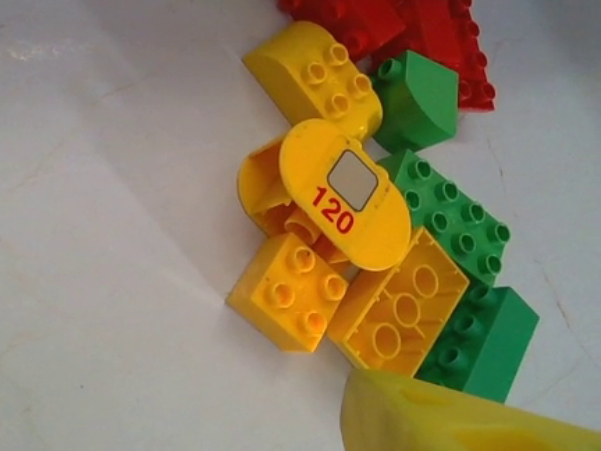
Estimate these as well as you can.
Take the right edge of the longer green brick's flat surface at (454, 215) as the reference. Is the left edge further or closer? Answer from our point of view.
closer
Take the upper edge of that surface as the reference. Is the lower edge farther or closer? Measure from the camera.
closer
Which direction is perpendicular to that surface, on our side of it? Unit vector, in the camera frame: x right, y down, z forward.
(0.54, -0.18, -0.82)
